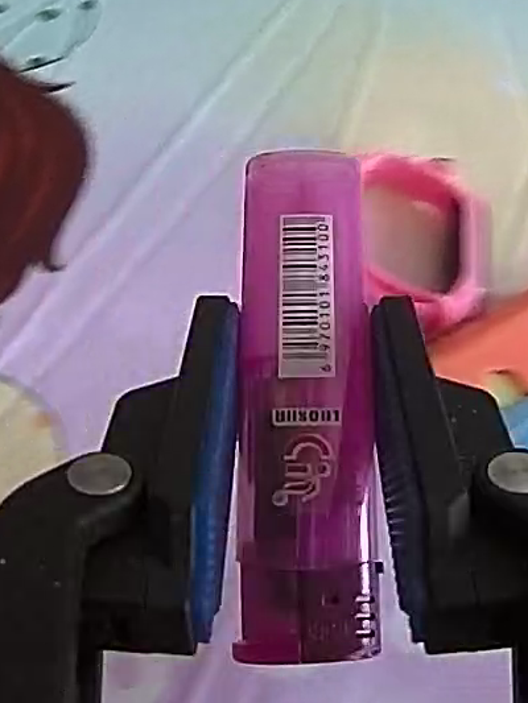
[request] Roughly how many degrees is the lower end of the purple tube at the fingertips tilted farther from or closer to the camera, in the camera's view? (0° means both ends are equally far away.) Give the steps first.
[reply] Ends: lower (310,663); upper (304,151)
Axis, upper to lower (right, down, forward): [0.00, 0.99, -0.13]
Result: closer by 4 deg
